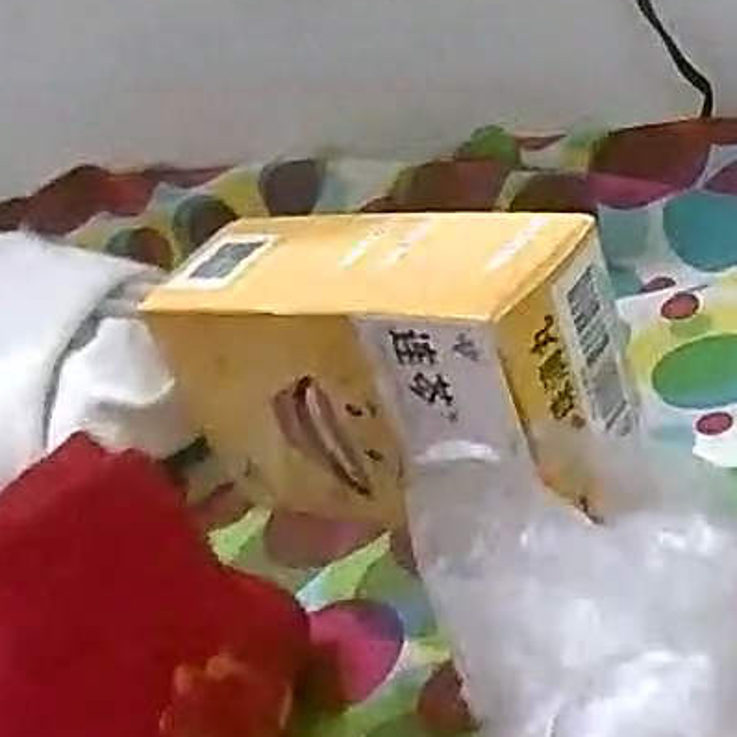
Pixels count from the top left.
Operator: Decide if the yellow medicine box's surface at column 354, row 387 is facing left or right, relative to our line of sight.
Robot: left
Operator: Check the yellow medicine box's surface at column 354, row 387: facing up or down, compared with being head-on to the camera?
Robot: down
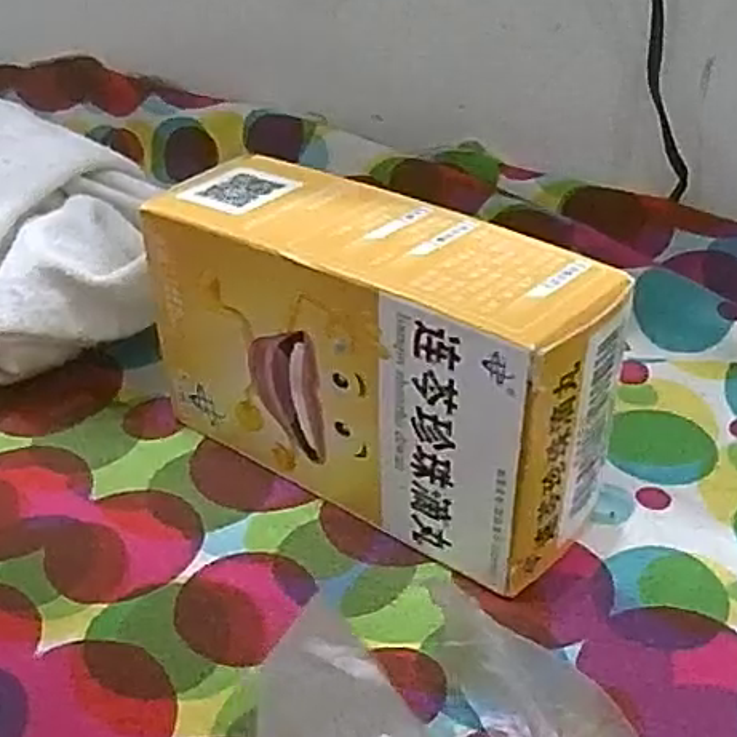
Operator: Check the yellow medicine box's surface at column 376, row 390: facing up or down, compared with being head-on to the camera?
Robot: down
